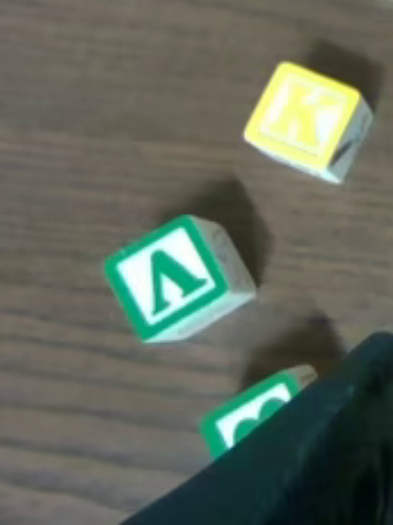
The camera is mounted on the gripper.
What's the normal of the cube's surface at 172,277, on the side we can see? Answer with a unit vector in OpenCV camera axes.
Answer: (-0.34, -0.06, -0.94)
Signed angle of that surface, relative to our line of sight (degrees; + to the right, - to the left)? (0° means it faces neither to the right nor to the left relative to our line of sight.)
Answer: -21
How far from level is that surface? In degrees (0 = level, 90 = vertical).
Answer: 1 deg
